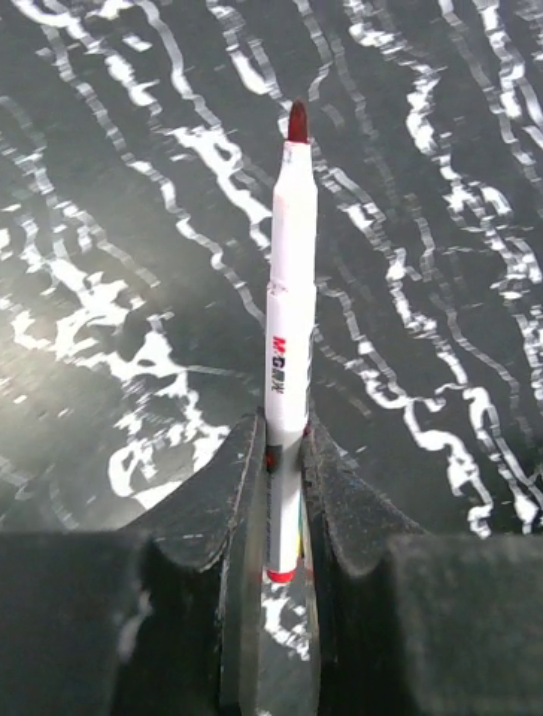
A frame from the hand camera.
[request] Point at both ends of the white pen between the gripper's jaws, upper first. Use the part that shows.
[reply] (297, 102) and (281, 582)
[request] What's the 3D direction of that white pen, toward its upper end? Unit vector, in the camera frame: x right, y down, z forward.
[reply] (0.01, -0.83, -0.56)
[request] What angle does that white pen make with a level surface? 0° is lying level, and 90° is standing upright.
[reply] 40°
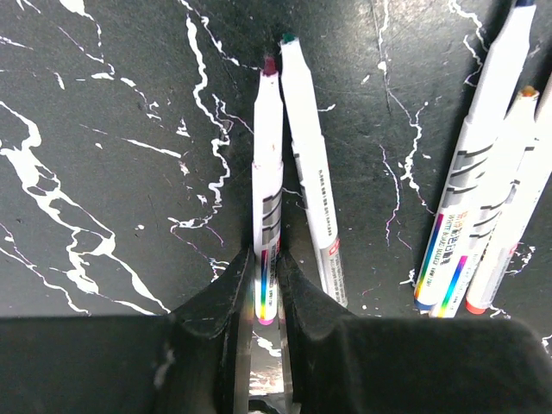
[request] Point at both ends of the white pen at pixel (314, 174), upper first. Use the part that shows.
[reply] (287, 34) and (338, 307)
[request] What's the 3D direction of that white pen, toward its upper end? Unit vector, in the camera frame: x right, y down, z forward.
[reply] (-0.22, -0.74, -0.63)
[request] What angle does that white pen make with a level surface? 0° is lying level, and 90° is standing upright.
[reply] 3°
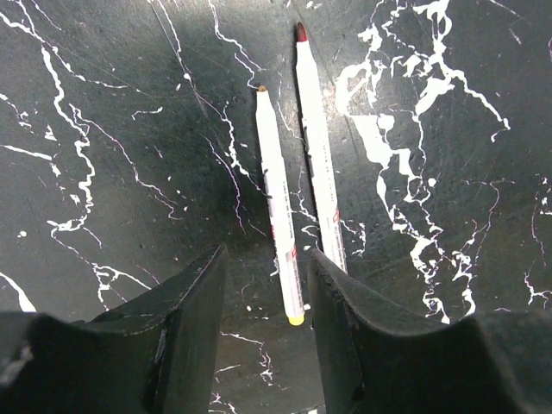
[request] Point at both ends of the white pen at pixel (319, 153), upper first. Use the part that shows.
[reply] (300, 22) and (336, 273)
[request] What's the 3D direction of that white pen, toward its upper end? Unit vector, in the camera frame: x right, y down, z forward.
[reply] (-0.19, -0.88, -0.44)
